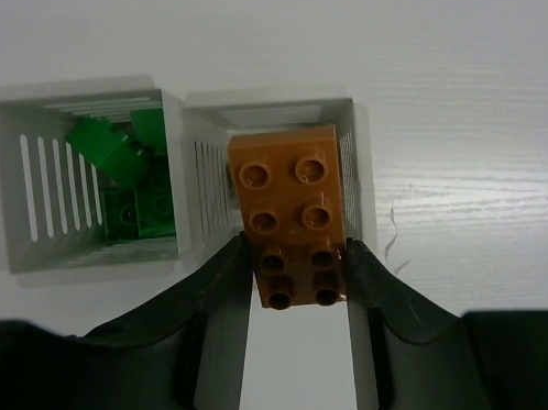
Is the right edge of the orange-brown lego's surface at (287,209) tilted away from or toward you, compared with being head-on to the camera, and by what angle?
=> Toward by 3°.
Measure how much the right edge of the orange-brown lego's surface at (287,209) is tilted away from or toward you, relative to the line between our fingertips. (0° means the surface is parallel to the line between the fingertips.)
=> Away by 1°.
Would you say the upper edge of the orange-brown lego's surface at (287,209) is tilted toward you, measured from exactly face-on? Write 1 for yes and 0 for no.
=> 1
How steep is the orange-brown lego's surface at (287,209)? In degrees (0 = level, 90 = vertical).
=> 23°.
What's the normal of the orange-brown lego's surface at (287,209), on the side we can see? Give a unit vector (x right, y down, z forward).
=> (-0.07, 0.46, -0.88)
